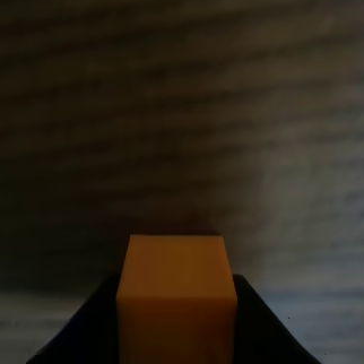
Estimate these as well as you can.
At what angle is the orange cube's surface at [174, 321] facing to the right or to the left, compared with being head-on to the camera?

2 degrees right

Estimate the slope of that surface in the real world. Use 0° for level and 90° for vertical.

4 degrees

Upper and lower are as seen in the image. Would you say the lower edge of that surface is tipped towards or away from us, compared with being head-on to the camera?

Away

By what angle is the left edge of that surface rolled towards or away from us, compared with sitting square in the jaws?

5 degrees towards

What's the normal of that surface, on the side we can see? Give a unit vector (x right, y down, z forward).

(0.04, 0.30, -0.95)

